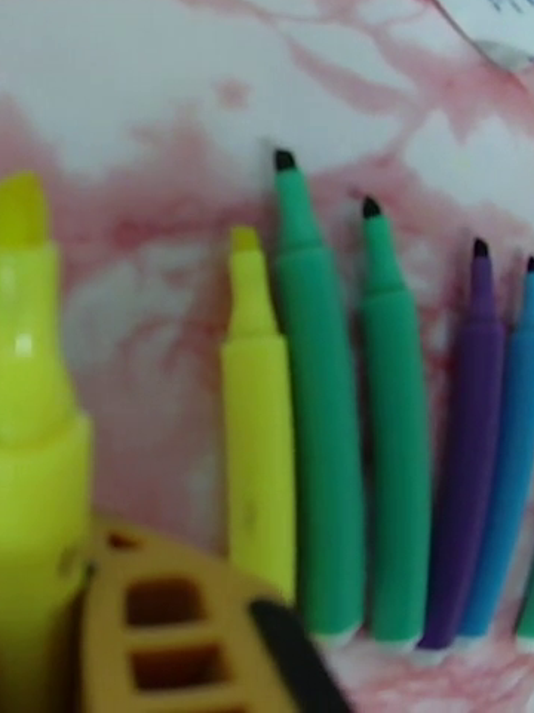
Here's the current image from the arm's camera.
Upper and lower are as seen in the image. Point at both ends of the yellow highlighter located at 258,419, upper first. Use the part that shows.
239,227 and 261,607
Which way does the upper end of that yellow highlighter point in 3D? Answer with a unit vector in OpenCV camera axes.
[-0.11, -0.99, 0.08]
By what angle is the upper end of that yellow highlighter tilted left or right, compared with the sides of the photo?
3 degrees left
